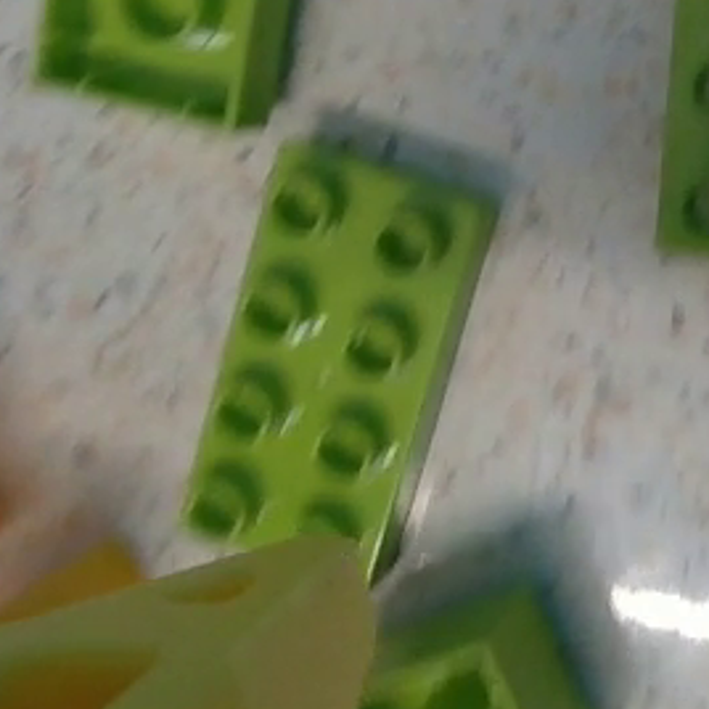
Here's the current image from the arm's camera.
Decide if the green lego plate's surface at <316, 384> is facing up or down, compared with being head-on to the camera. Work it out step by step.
Normal (right, down, forward): [-0.40, 0.26, -0.88]
Result: down

